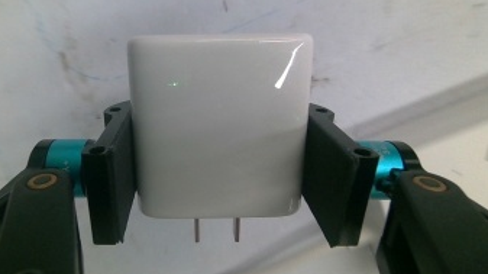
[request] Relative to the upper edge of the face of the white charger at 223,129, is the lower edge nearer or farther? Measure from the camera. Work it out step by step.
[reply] Normal (right, down, forward): x=0.14, y=0.32, z=-0.94
Result: Farther
